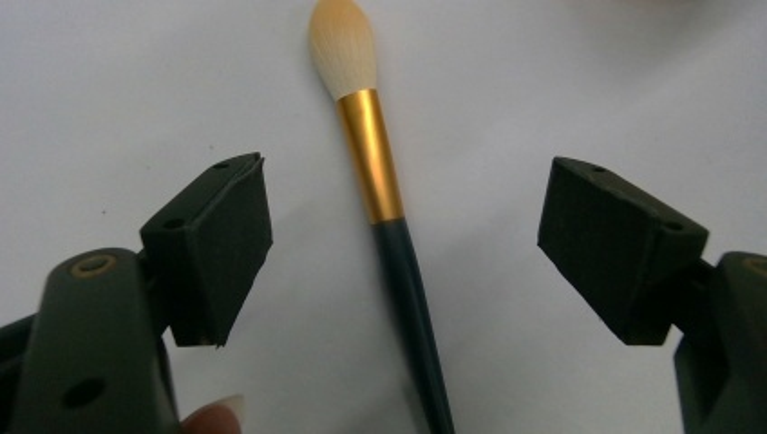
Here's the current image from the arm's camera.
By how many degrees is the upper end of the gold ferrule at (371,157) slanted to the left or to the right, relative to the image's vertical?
14° left
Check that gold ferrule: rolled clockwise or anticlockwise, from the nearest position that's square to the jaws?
Anticlockwise
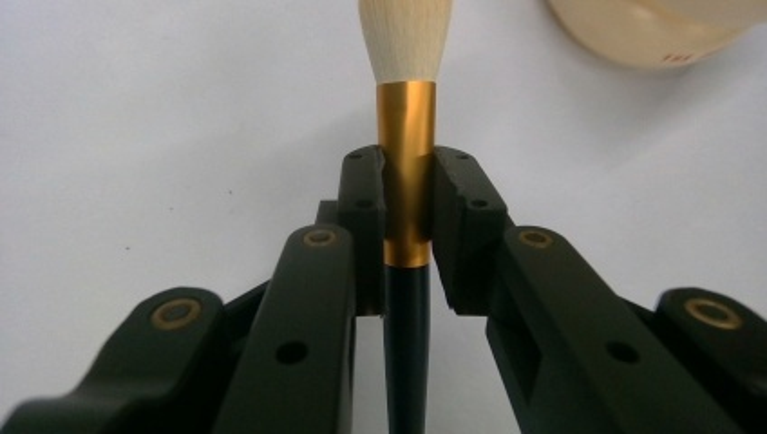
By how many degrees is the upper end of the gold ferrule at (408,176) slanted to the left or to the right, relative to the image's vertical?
1° left
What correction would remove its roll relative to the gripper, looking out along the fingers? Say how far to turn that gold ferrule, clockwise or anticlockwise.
Turn it 2° clockwise
